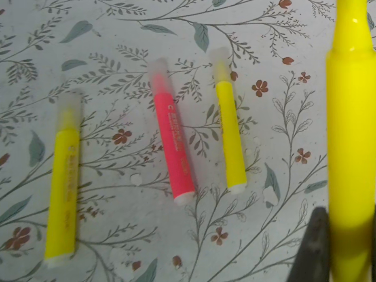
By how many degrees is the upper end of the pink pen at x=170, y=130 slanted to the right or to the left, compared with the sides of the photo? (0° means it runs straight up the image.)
To the left by 12°
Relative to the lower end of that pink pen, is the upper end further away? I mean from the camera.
Yes
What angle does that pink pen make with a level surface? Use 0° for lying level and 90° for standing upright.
3°
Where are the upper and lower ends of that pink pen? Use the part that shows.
x=155, y=59 and x=186, y=203
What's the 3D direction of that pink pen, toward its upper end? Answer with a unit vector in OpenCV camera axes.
(-0.24, -0.87, 0.43)
